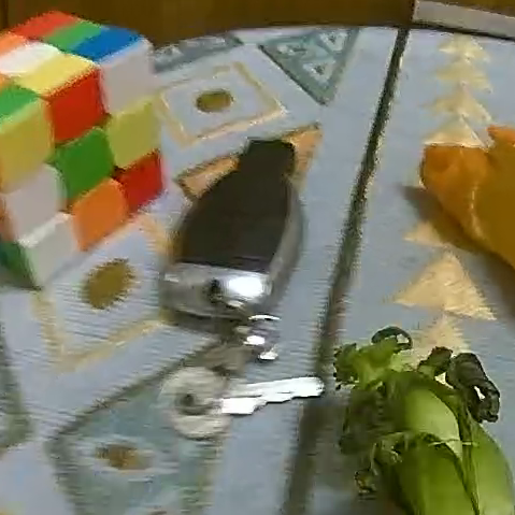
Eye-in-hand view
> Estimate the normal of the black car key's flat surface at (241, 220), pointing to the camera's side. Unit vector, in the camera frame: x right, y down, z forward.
(-0.02, -0.74, -0.67)
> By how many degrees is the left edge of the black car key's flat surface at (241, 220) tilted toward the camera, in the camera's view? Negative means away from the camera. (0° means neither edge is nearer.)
-3
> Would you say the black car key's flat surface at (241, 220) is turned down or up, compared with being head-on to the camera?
up
